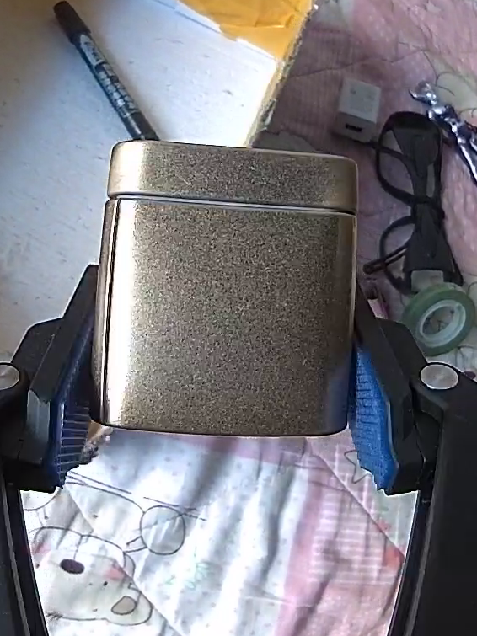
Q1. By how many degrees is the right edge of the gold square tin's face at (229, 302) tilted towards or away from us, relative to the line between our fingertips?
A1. 1° away

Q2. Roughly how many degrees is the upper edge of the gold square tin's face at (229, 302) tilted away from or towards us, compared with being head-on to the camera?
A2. 4° towards

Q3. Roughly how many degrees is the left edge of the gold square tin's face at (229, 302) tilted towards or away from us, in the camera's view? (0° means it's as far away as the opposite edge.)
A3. 3° towards

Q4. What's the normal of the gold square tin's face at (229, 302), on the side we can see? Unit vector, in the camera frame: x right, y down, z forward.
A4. x=0.07, y=0.09, z=-0.99

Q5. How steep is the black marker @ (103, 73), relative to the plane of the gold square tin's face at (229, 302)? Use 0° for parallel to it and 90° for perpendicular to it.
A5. 9°

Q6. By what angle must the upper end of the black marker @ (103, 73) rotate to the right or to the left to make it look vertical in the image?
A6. turn it 32° right

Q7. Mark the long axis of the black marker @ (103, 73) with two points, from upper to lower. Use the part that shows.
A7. (58, 1) and (149, 144)

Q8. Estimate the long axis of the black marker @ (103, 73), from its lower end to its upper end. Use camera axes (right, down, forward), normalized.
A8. x=-0.56, y=-0.83, z=0.05

